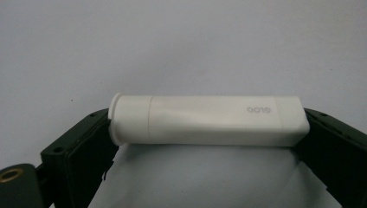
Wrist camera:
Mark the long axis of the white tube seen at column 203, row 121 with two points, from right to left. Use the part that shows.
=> column 308, row 124 and column 108, row 118
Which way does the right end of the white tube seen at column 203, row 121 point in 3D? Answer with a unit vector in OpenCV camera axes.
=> [1.00, 0.02, -0.06]
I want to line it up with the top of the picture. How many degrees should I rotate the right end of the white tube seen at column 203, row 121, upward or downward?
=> turn it 2 deg up
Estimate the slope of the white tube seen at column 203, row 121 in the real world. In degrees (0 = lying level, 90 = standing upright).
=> 3 deg
